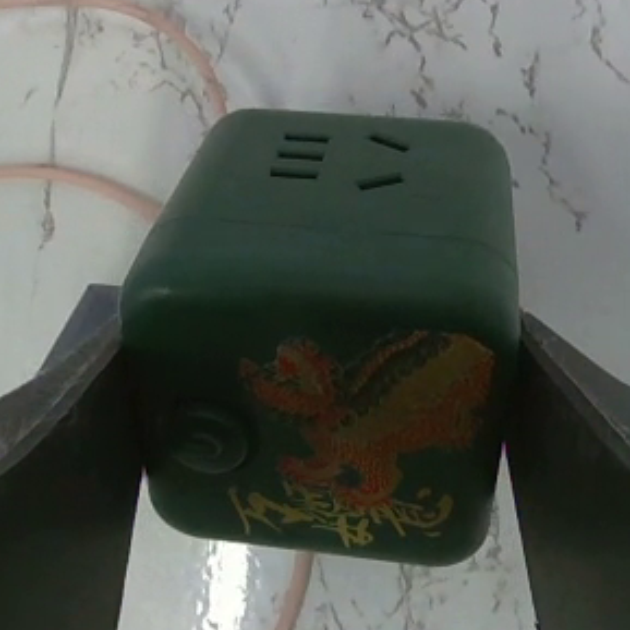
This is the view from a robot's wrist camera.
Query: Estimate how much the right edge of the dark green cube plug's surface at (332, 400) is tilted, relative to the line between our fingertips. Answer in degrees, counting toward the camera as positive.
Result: 9
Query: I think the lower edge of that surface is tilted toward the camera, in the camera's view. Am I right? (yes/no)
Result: no
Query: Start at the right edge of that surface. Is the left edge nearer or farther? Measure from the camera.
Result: farther
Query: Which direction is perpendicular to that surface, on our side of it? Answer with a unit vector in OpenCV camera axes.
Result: (-0.17, 0.53, -0.83)
